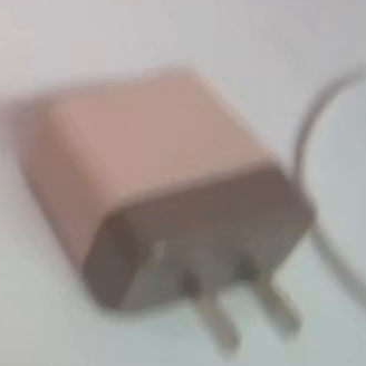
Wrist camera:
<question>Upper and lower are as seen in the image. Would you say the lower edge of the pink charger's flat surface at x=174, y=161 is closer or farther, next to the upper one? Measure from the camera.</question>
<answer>Closer.</answer>
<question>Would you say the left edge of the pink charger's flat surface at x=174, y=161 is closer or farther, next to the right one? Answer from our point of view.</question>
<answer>Closer.</answer>
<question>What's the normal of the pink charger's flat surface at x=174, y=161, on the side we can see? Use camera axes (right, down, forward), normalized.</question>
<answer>[0.30, -0.63, -0.71]</answer>
